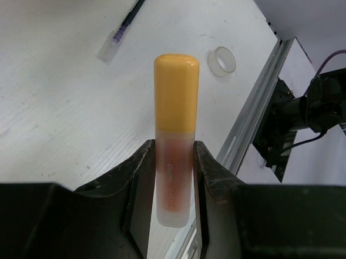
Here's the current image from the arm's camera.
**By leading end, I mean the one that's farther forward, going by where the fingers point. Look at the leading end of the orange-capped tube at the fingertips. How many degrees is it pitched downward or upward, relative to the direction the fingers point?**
Upward by 62 degrees.

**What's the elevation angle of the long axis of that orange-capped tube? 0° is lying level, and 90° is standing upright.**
31 degrees.

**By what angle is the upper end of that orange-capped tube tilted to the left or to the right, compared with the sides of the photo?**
To the right by 2 degrees.

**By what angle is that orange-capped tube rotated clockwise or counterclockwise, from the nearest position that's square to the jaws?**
Clockwise by 3 degrees.

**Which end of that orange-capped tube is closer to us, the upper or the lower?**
The upper end.

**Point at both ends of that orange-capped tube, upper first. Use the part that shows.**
(178,54) and (173,227)

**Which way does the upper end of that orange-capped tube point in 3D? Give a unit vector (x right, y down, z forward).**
(0.02, -0.91, -0.42)

